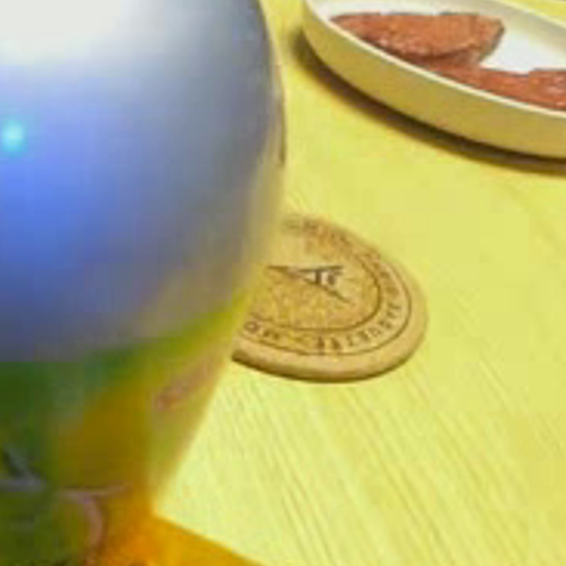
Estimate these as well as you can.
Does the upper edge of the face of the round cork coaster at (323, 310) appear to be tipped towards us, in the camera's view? no
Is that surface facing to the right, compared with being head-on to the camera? yes
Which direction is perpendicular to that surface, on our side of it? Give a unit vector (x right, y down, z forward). [0.34, -0.76, -0.55]
